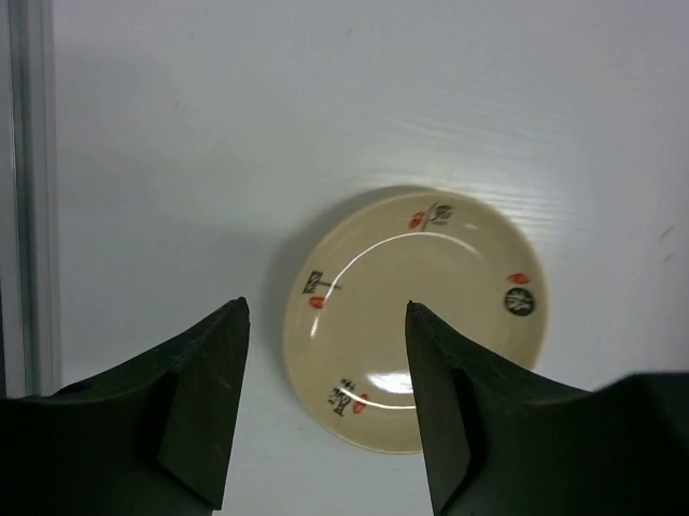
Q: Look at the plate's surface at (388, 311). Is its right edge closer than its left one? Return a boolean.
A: False
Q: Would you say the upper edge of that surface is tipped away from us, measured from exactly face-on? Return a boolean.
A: False
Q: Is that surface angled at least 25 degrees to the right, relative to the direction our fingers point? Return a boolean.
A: False
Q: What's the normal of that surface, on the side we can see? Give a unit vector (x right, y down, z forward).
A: [0.19, 0.21, -0.96]
